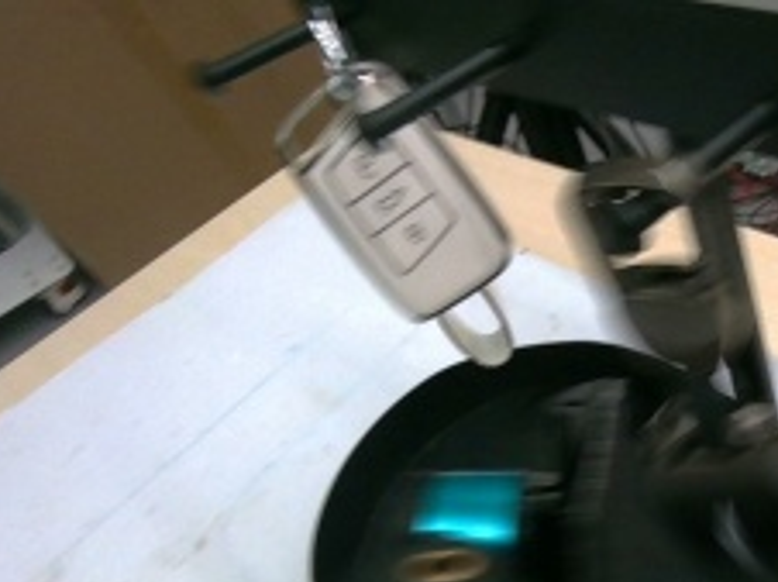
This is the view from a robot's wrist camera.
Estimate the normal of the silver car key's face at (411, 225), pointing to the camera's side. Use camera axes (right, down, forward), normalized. [0.03, 0.43, -0.90]
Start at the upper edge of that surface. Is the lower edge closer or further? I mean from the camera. further
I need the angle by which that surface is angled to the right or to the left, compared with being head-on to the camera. 3° to the right
